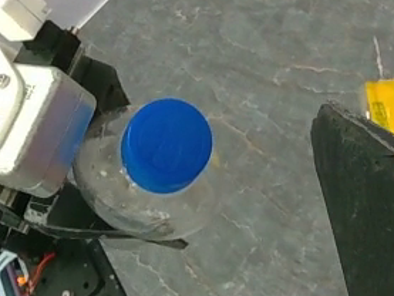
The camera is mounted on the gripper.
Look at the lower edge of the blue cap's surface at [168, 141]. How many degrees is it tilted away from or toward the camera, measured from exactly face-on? 8 deg toward
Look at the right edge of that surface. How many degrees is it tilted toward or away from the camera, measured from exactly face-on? 0 deg
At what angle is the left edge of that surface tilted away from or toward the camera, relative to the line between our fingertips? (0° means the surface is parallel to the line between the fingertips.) 1 deg away
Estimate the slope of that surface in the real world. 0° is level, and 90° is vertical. 37 deg
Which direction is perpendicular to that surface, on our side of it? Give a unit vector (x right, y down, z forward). x=0.05, y=-0.13, z=-0.99
